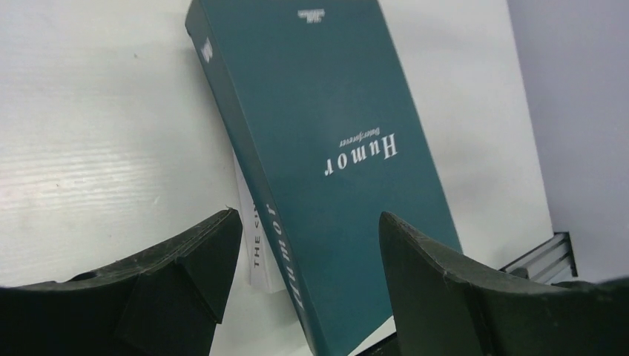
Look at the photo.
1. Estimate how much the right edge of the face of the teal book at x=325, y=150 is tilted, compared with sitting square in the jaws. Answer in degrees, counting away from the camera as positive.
34
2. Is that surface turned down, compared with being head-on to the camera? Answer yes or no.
no
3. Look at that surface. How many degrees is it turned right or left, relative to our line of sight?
right by 35 deg
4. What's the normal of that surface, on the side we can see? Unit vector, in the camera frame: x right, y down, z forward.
x=0.53, y=-0.13, z=-0.84
